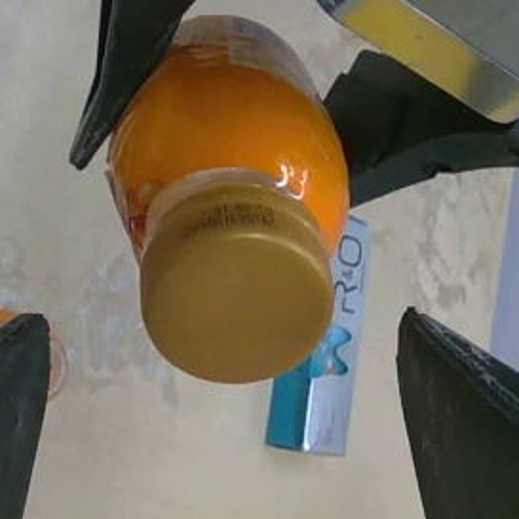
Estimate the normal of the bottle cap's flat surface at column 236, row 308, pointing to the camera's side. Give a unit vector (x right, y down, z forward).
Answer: [0.10, 0.53, -0.84]
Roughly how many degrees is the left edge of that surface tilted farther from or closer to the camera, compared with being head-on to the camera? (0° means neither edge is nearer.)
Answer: closer by 5 deg
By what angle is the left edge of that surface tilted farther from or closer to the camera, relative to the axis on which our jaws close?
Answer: closer by 4 deg
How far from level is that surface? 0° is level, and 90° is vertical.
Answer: 47 deg
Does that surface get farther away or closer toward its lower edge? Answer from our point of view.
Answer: farther away
